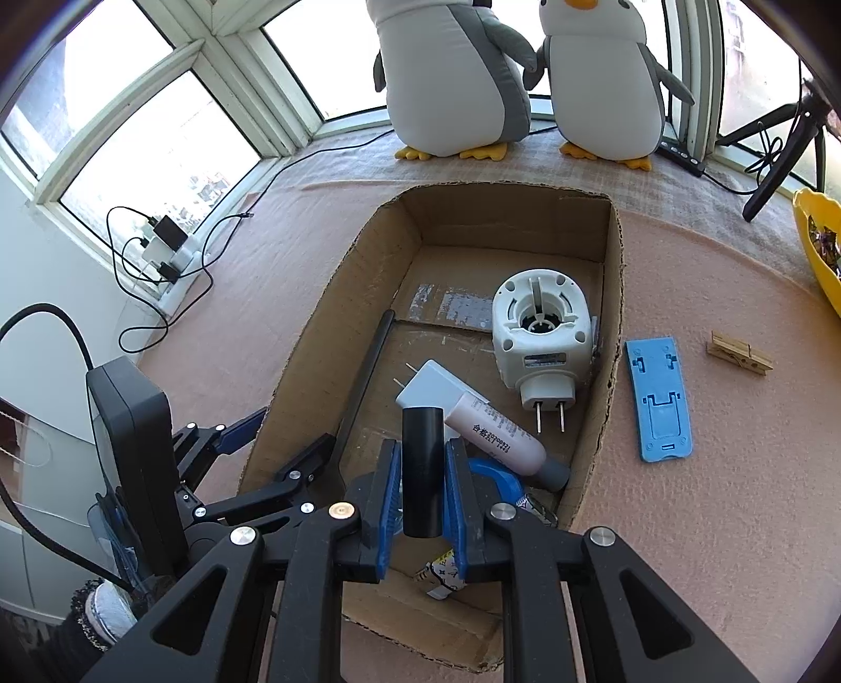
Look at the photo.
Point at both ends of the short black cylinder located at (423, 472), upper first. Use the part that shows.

(423, 407) and (422, 537)

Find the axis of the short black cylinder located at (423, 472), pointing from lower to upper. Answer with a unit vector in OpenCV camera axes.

[0.01, -0.98, 0.22]

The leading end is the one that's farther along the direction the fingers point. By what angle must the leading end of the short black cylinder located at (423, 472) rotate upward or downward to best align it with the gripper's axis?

Turn it down by 67°

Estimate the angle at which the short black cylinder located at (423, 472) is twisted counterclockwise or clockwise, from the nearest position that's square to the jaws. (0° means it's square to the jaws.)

0°

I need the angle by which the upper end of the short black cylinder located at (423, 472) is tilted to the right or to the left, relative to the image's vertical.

0°

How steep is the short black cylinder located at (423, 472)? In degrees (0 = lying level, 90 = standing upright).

16°

